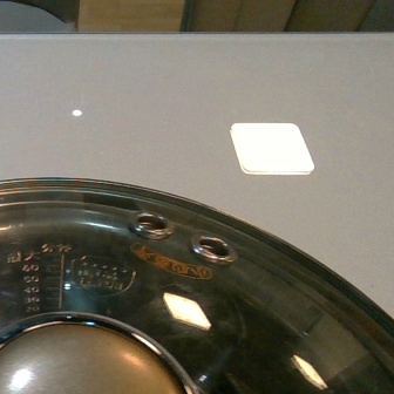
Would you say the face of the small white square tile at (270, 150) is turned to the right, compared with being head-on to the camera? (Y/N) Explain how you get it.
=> Normal (right, down, forward): (0.24, -0.70, -0.67)
Result: Y
